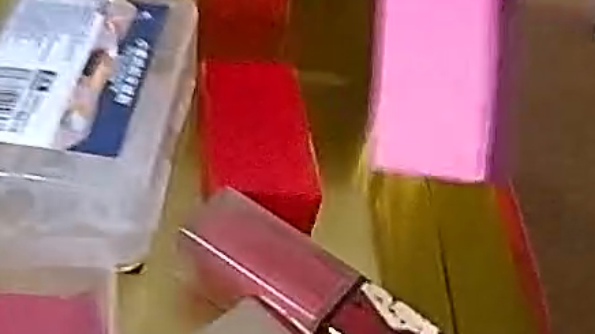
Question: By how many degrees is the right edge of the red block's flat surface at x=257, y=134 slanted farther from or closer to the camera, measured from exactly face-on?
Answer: farther by 12°

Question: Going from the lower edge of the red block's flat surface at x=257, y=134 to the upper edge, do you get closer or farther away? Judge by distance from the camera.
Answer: farther away

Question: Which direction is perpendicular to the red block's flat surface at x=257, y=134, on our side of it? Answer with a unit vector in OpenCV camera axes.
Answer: (0.19, -0.68, -0.70)

